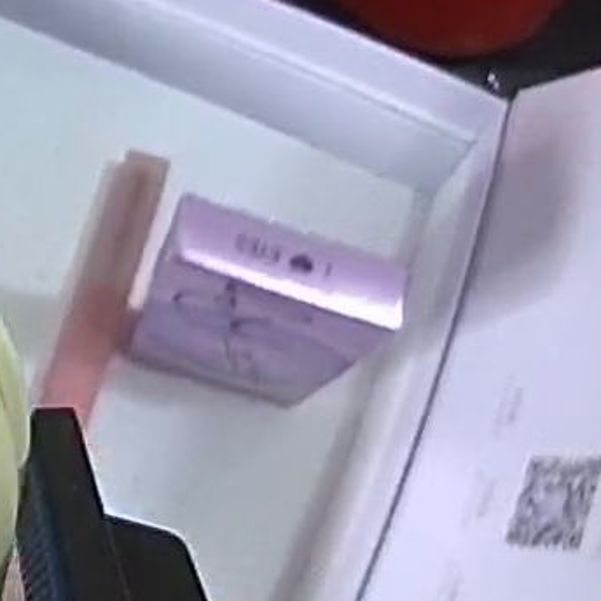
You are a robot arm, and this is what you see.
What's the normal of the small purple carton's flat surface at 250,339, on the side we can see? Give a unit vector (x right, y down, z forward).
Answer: x=-0.23, y=0.91, z=-0.33
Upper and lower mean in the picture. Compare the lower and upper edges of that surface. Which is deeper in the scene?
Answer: lower
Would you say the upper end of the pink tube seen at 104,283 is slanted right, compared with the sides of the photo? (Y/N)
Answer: Y
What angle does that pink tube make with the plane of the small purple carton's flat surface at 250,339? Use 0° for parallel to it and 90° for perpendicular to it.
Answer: 82°
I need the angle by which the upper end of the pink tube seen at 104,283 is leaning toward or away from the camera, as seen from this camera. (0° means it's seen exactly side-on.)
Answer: 26° away
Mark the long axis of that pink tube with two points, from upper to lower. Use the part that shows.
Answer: 140,151 and 67,414
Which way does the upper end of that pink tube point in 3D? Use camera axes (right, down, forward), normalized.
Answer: x=0.15, y=-0.88, z=0.45
